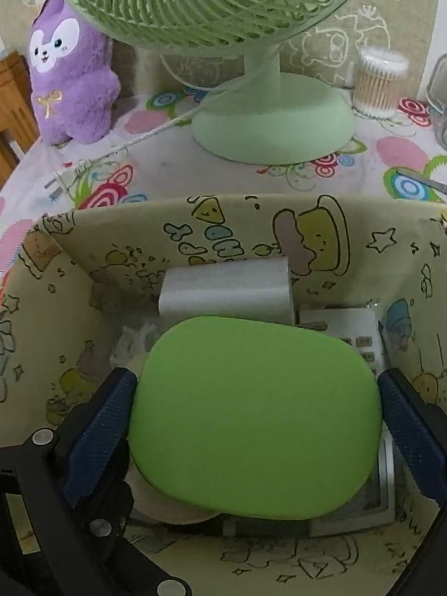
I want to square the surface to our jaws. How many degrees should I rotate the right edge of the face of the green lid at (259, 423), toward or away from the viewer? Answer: Turn it toward the viewer by 1°
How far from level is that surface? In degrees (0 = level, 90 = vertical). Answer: 5°
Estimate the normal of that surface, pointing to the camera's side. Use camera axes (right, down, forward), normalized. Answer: x=-0.07, y=-0.45, z=-0.89
